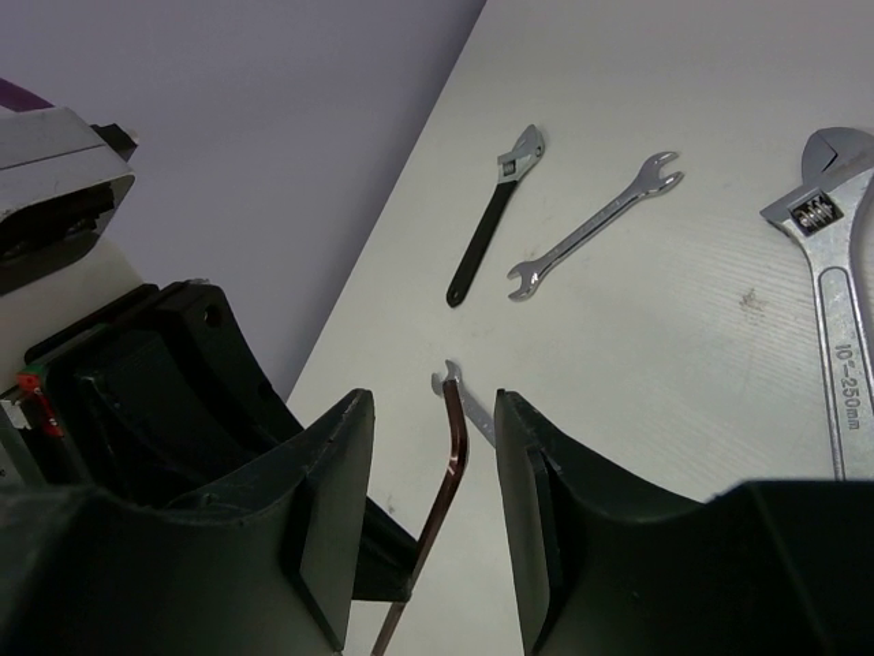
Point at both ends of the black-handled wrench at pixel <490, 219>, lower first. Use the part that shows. <450, 306> and <533, 125>
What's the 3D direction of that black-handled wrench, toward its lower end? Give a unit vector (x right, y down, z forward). (-0.42, 0.91, 0.09)
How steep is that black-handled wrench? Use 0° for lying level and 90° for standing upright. 2 degrees
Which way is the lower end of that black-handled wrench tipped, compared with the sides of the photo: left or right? Left
